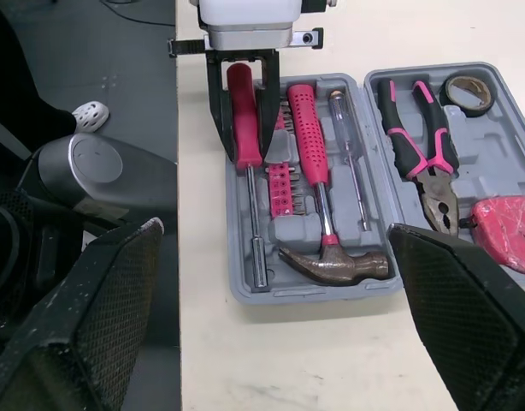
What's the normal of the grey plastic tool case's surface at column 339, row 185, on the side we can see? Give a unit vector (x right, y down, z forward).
(-0.01, -0.48, -0.88)
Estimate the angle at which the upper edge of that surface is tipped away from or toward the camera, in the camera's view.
Away from the camera by 32 deg
